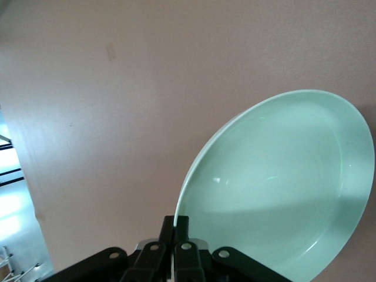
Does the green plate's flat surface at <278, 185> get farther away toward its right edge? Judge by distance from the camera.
yes

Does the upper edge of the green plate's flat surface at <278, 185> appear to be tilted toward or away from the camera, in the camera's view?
toward

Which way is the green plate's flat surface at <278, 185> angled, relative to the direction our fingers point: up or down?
down

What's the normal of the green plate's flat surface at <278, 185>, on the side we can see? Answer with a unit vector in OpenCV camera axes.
x=0.24, y=0.30, z=-0.92

